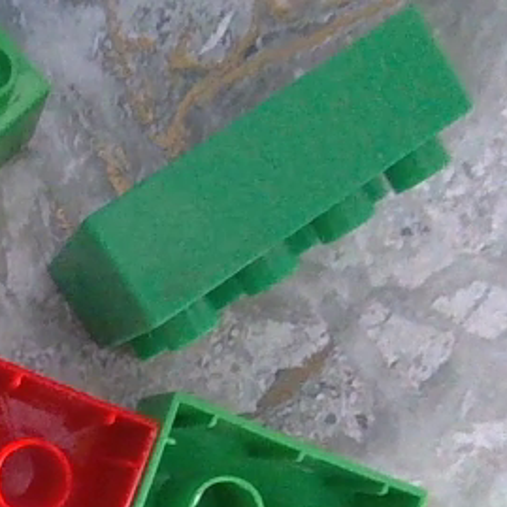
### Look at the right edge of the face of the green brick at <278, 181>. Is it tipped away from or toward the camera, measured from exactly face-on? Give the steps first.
Normal (right, down, forward): [0.42, -0.23, -0.88]
Result: away from the camera

